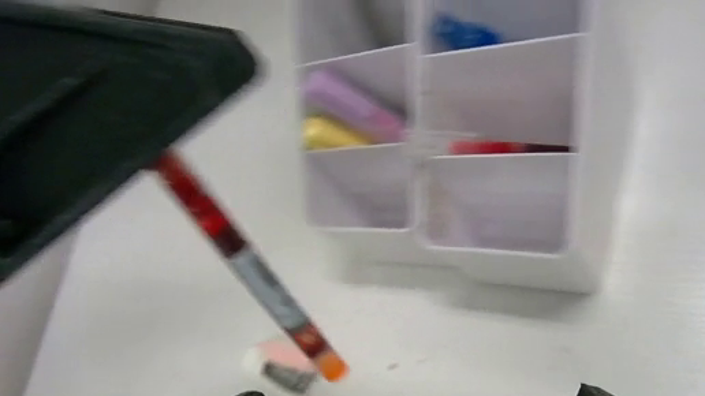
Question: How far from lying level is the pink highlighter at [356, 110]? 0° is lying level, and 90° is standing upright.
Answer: 52°

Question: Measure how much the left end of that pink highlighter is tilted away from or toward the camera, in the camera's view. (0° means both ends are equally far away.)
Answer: 2° toward

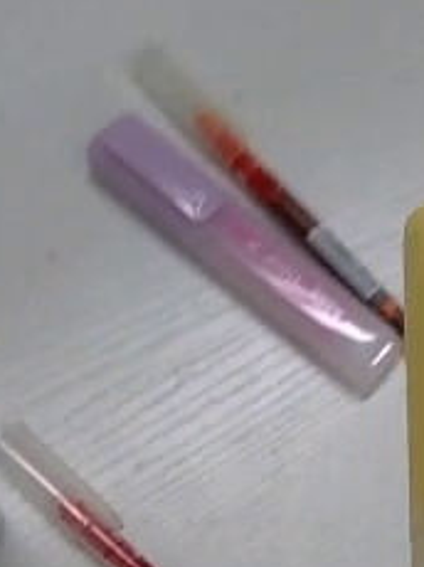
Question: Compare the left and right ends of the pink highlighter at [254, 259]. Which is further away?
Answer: Left

